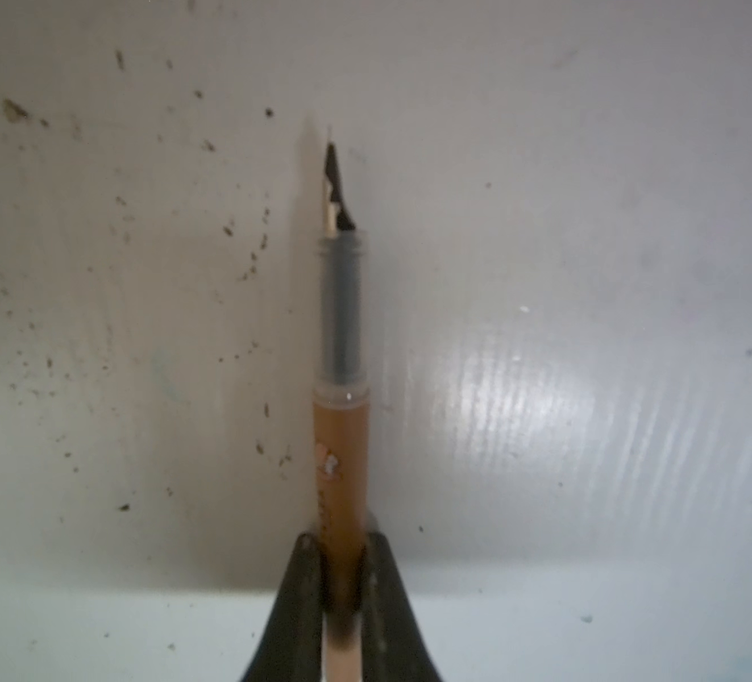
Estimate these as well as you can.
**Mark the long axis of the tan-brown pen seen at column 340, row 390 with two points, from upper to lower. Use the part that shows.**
column 338, row 142 and column 343, row 681

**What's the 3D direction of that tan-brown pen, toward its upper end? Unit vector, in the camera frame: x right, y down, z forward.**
(0.01, -0.97, -0.23)

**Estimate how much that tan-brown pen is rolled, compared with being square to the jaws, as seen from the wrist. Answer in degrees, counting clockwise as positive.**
0

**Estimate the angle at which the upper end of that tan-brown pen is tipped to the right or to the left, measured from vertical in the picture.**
To the left by 1°.

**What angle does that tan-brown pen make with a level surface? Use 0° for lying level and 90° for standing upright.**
5°.

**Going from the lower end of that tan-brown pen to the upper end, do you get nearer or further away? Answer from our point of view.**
Nearer.

